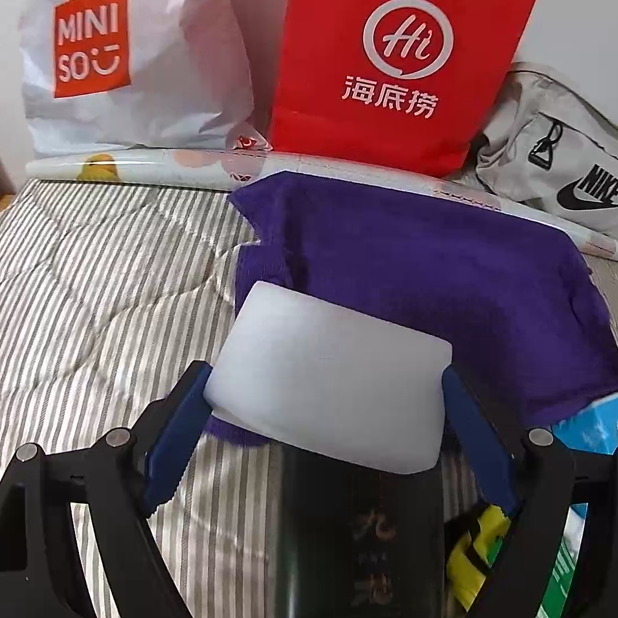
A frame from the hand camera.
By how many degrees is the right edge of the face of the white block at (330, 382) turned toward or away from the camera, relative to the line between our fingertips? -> 8° away.
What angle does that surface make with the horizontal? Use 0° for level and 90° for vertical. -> 6°.
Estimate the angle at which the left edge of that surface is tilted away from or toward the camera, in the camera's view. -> 9° toward.
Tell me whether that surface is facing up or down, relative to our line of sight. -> Up.
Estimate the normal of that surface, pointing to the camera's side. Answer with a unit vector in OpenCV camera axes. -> [0.10, -0.42, -0.90]
